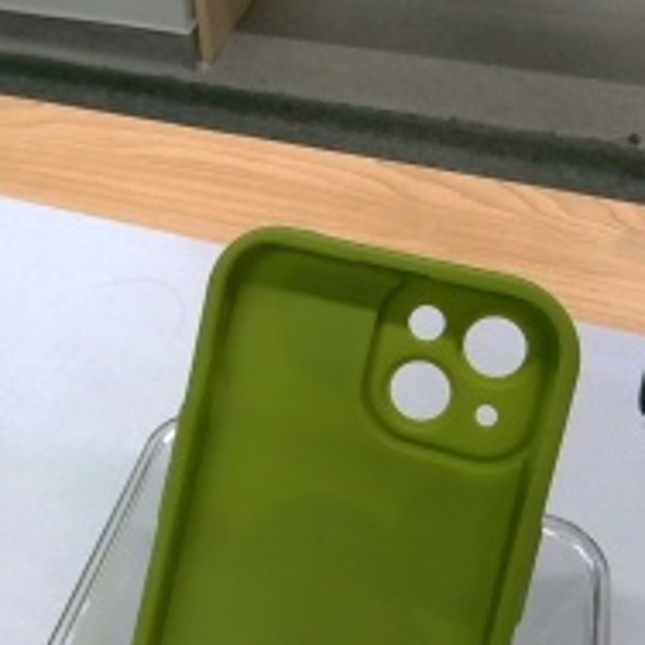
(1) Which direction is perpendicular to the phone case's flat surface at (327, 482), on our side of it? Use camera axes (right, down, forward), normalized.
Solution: (-0.12, 0.06, -0.99)
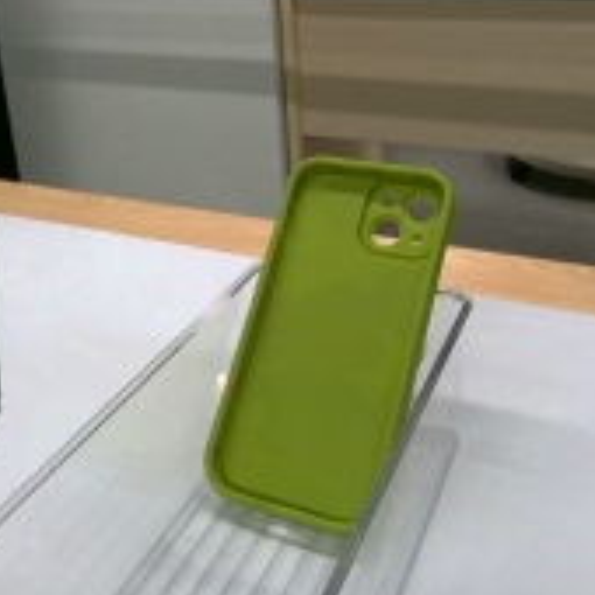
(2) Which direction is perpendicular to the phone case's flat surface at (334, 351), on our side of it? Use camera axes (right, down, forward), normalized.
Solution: (-0.27, -0.31, -0.91)
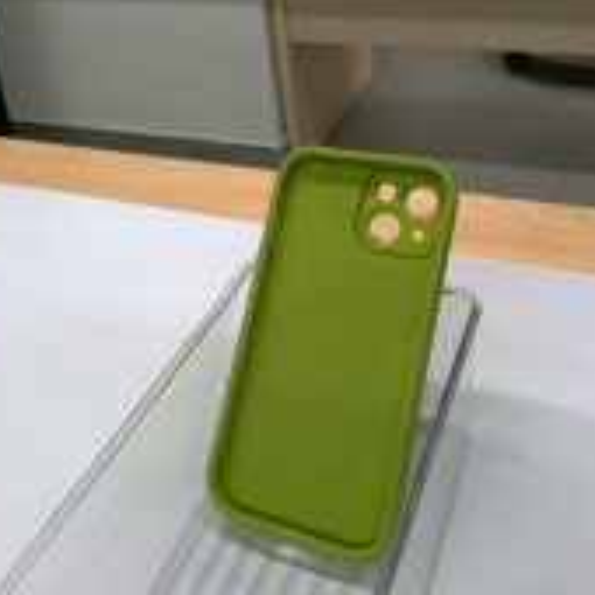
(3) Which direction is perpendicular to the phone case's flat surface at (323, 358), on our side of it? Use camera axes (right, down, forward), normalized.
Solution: (-0.29, -0.16, -0.94)
